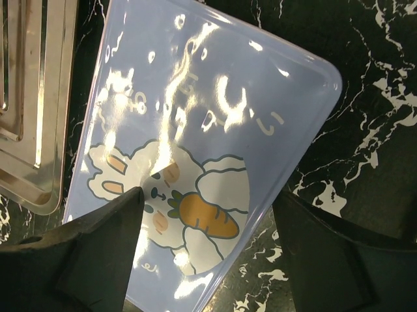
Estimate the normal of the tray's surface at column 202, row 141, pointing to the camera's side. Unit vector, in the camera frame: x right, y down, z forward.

[-0.32, 0.27, -0.91]

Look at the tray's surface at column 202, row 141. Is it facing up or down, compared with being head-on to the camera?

Down.

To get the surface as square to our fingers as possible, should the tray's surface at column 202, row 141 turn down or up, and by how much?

Turn it 33° down.

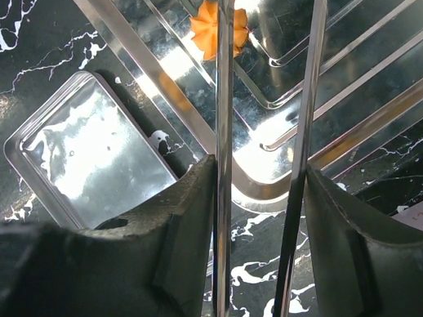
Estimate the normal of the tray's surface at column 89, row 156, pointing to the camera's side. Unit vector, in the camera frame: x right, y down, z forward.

[-0.35, 0.28, -0.89]

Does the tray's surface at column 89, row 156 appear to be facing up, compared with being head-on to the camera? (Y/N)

N

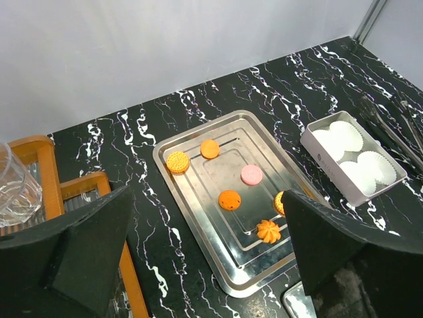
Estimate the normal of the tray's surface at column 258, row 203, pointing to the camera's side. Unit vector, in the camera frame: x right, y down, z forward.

[0.03, -0.54, -0.84]

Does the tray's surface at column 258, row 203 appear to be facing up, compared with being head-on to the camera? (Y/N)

Y

